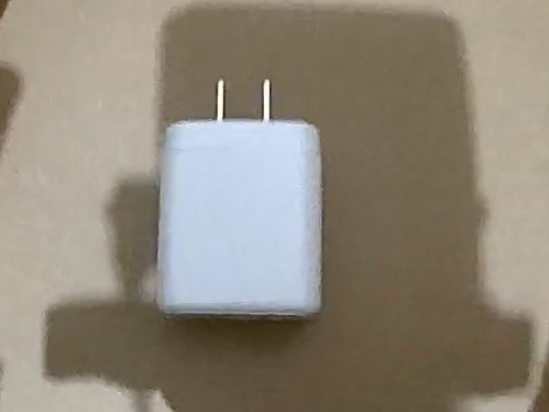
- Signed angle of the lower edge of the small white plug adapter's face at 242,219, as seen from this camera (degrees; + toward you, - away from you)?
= 11
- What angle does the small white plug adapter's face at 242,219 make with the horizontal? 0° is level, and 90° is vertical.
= 2 degrees
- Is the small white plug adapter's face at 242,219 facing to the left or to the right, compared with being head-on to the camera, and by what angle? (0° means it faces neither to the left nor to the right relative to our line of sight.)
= to the left by 5 degrees
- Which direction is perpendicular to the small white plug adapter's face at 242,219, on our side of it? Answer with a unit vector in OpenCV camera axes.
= x=-0.04, y=-0.22, z=-0.98
